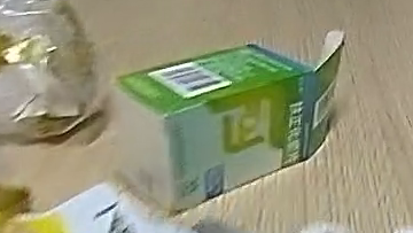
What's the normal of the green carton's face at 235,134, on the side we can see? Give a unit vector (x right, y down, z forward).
[0.55, 0.37, -0.75]

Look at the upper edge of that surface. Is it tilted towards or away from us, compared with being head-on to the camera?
Towards

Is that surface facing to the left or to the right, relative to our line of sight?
Right

